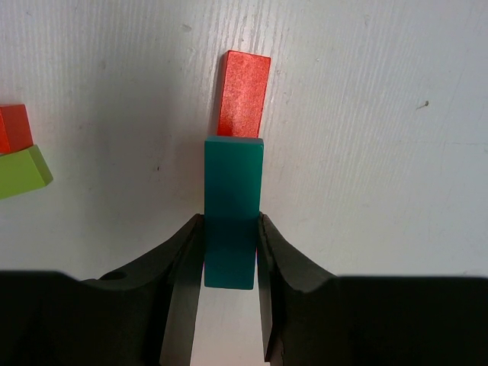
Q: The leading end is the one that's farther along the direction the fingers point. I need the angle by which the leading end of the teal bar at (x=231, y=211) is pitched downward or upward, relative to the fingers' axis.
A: 58 degrees up
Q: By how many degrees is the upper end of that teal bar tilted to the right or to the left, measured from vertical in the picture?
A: 0 degrees
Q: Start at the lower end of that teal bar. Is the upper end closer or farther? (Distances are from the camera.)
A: Closer
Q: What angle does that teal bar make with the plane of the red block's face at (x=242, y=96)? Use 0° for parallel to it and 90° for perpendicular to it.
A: 0 degrees
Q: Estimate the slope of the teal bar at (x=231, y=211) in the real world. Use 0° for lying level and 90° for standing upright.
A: 0 degrees
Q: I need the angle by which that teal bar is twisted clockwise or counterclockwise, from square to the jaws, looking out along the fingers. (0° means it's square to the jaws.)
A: 1 degree CW
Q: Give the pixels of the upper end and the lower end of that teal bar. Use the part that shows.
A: (x=231, y=136) and (x=231, y=288)
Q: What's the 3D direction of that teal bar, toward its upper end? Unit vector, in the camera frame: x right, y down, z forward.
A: x=0.02, y=-0.95, z=-0.31
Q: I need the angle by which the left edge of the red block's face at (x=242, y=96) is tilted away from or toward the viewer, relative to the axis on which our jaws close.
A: 10 degrees toward
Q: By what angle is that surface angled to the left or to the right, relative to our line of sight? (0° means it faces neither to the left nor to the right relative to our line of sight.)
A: 9 degrees right
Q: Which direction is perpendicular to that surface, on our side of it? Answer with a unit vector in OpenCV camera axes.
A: x=0.16, y=0.30, z=-0.94
